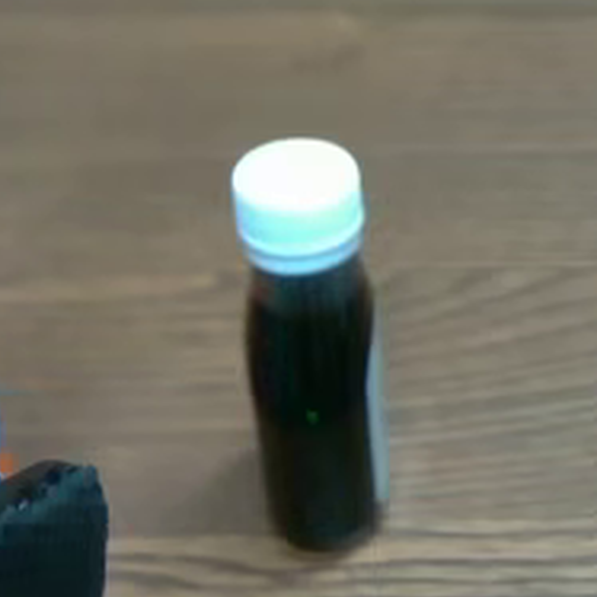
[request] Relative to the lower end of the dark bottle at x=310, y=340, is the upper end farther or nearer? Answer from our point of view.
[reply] nearer
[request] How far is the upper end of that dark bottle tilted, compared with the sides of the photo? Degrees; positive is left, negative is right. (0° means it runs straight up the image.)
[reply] 4
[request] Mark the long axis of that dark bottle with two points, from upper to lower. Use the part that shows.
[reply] x=294, y=138 and x=327, y=552
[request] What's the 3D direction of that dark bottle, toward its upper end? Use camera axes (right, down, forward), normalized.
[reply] (-0.08, -0.87, -0.49)
